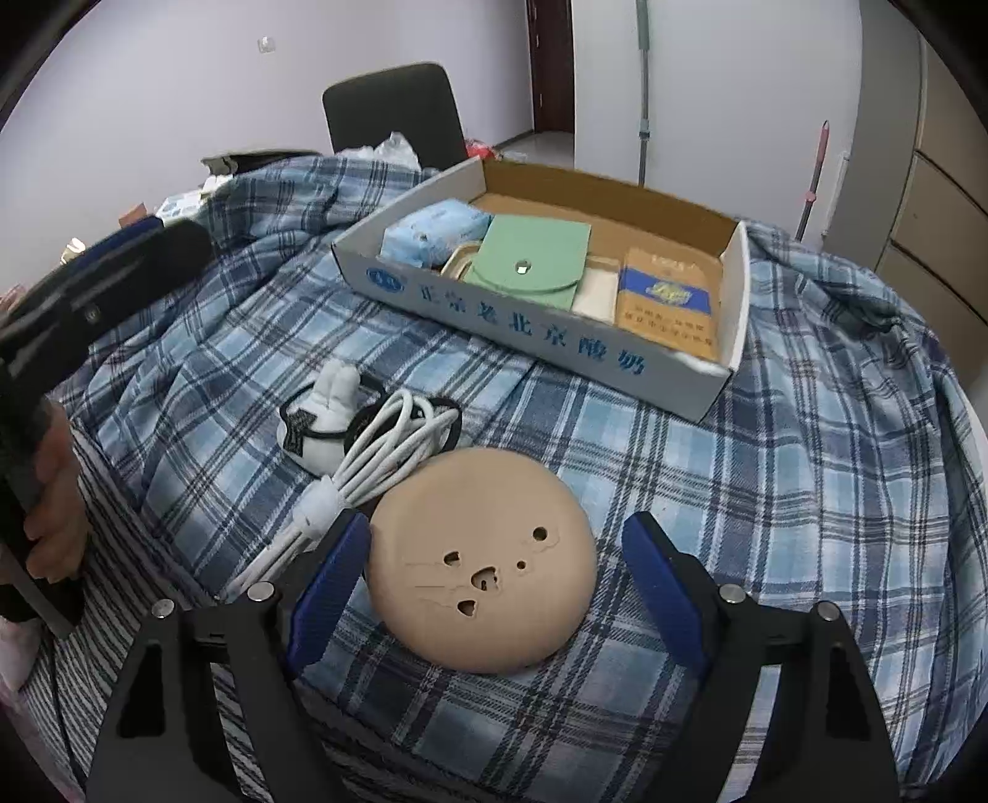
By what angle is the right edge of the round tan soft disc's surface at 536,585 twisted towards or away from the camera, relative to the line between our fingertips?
Away by 4°.
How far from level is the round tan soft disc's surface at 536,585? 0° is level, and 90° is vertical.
8°.
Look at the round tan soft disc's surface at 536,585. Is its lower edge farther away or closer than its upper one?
Closer.
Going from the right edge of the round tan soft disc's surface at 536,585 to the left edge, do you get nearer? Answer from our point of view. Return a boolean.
True
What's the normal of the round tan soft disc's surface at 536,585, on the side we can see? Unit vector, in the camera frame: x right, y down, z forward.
[0.08, -0.59, -0.80]
